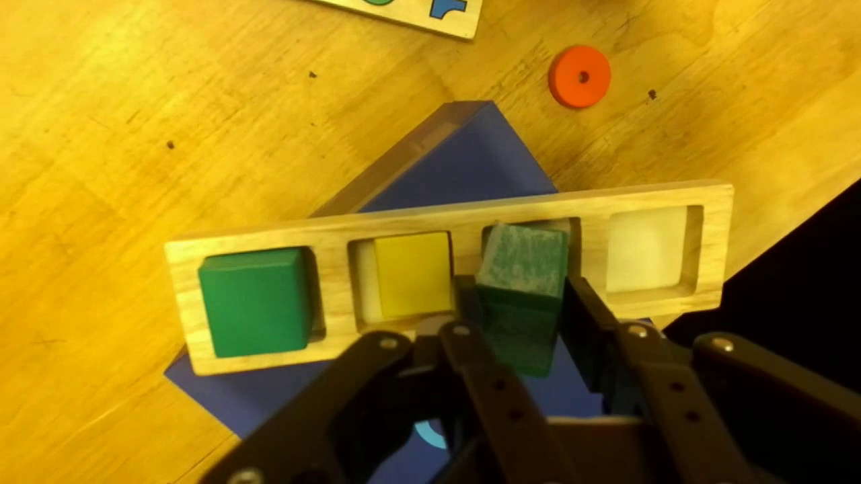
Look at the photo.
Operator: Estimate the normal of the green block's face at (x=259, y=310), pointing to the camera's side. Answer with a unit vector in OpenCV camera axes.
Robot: [0.04, 0.35, -0.93]
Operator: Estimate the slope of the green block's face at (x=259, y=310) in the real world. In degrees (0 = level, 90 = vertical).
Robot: 7 deg
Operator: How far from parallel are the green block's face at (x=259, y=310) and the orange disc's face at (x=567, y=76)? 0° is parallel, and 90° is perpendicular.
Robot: 8 deg
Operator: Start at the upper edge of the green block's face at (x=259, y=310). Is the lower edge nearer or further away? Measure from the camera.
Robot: Further away
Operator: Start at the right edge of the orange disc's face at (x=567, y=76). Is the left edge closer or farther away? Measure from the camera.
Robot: Closer
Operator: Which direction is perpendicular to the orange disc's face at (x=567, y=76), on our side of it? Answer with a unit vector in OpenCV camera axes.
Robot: [0.12, 0.24, -0.96]
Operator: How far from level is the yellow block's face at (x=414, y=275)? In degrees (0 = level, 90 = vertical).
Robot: 0 deg
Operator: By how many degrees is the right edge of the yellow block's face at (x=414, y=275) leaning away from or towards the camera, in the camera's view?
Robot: 6 deg away from the camera
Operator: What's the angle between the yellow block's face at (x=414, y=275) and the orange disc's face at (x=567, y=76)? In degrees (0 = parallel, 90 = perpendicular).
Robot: 2 deg
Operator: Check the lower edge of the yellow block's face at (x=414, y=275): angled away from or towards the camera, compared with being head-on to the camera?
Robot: Away from the camera
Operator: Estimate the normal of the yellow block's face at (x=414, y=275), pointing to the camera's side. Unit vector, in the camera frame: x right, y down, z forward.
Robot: [0.13, 0.27, -0.95]
